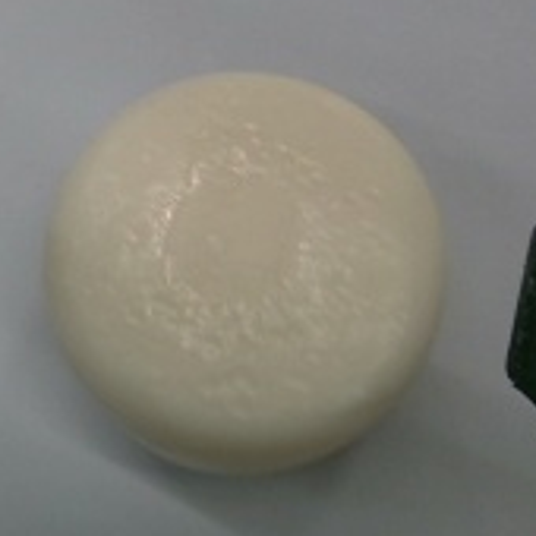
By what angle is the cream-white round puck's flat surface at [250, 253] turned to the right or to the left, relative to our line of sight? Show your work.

Normal (right, down, forward): (0.04, -0.24, -0.97)
Result: right by 1 degree

